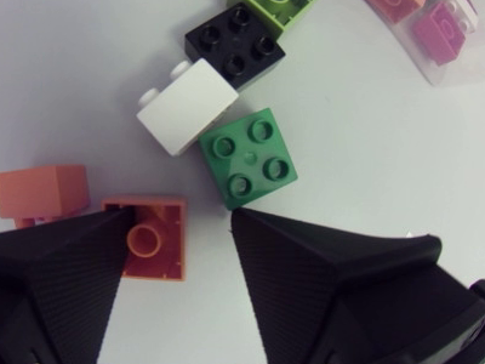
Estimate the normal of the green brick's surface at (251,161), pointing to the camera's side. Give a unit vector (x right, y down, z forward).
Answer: x=0.18, y=0.07, z=-0.98
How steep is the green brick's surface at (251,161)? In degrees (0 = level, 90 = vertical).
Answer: 1 degree
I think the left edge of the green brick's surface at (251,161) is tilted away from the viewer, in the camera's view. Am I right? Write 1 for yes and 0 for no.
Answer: 0
